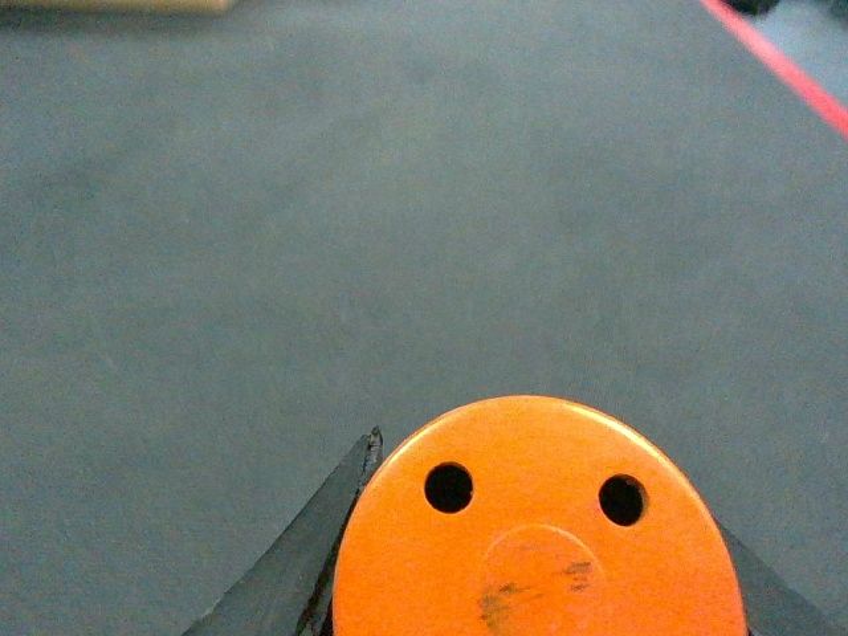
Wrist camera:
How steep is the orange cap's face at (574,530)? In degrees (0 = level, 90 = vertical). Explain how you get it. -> Normal (right, down, forward): [-0.02, -0.34, -0.94]
Up: [0.00, -0.71, -0.70]
Result: 25 degrees.
